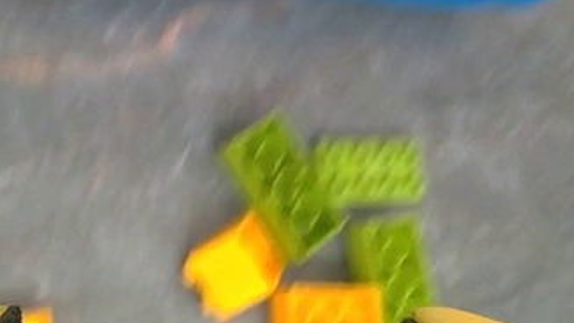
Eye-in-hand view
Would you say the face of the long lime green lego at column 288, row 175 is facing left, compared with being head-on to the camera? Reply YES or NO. NO
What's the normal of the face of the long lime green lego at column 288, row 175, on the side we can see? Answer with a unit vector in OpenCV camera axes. x=0.45, y=-0.15, z=-0.88
